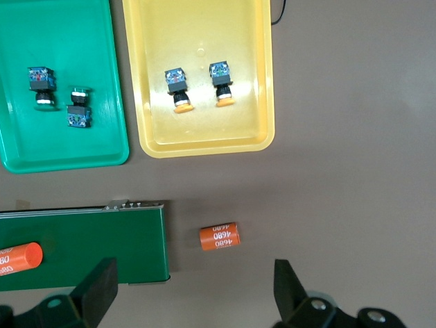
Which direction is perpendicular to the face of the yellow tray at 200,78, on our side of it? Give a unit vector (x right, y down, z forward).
x=0.03, y=0.18, z=-0.98

